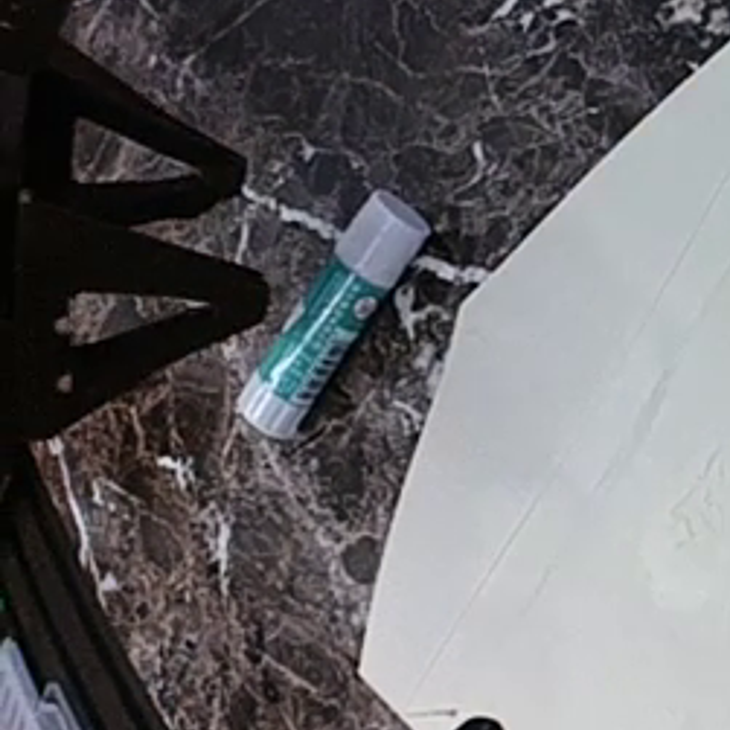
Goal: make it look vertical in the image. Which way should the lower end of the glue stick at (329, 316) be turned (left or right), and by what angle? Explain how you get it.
Ends: lower (260, 432); upper (403, 204)
Result: Turn it 32 degrees right
